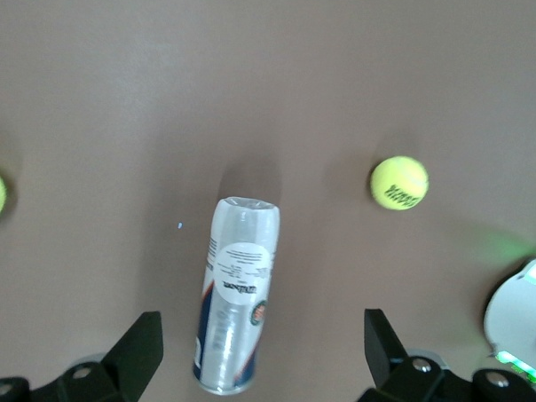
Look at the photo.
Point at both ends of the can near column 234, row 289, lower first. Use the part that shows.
column 219, row 394 and column 247, row 198
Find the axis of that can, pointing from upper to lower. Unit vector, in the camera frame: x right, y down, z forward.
(-0.15, 0.98, 0.16)
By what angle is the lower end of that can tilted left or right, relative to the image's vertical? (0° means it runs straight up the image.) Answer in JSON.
{"direction": "left", "degrees": 8}
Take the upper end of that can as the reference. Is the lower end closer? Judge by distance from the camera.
No
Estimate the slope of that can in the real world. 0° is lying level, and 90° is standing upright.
2°
